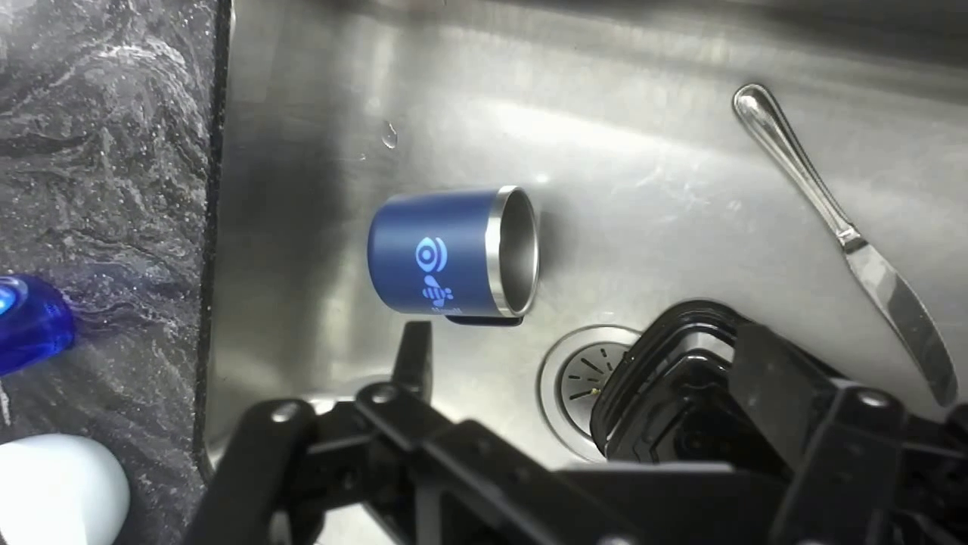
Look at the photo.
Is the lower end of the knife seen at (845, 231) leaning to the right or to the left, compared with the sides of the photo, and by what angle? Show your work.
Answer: Ends: lower (966, 399); upper (741, 87)
Result: right by 36 degrees
